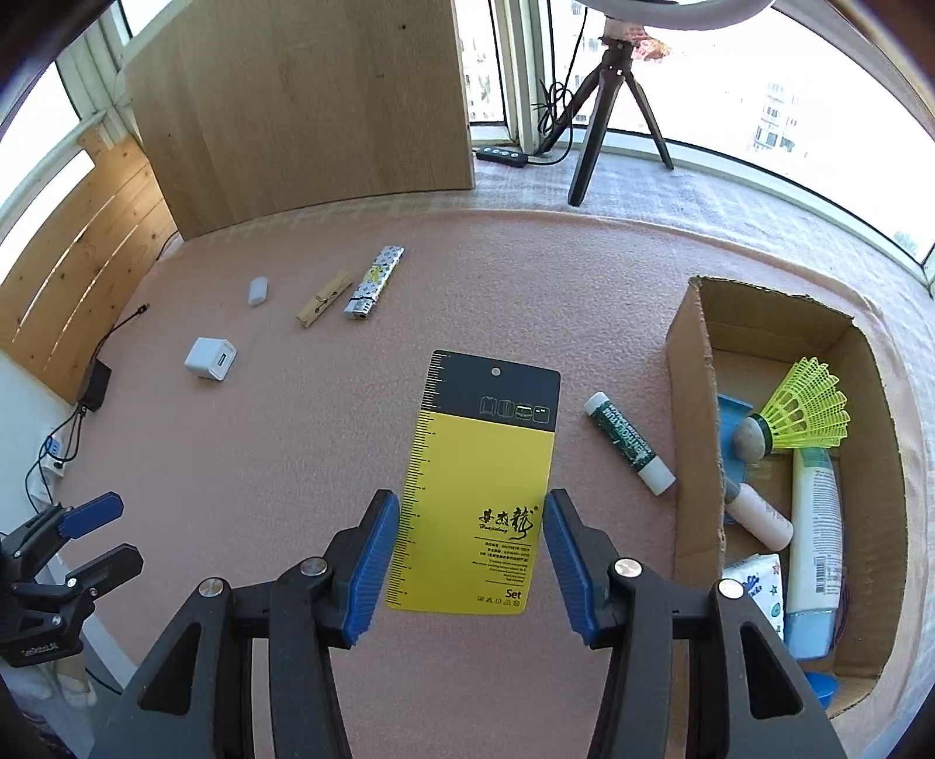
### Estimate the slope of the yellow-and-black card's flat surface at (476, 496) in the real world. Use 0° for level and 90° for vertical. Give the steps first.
Normal (right, down, forward): (-0.01, -0.25, -0.97)
Up: (-0.14, -0.50, -0.85)
Result: 18°

